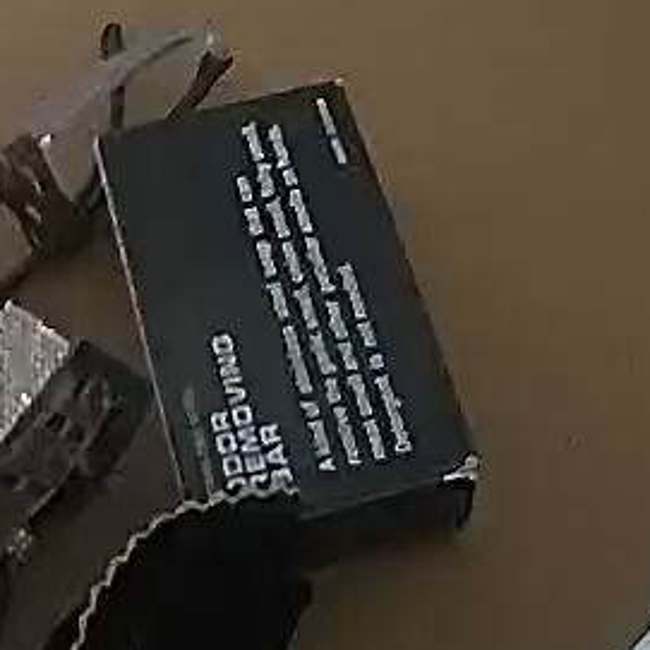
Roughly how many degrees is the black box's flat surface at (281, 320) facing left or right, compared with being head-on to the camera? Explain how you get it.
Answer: Normal (right, down, forward): [0.01, -0.49, -0.87]
Result: Left by 1 degree
